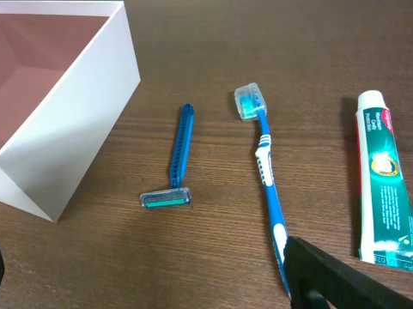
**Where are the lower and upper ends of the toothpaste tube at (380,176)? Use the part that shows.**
(391,267) and (370,90)

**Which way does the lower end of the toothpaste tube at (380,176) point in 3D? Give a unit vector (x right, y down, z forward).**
x=-0.20, y=0.82, z=-0.54

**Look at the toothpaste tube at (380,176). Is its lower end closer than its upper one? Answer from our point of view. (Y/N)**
Y

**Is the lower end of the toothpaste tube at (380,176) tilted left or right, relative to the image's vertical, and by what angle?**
Right by 7°

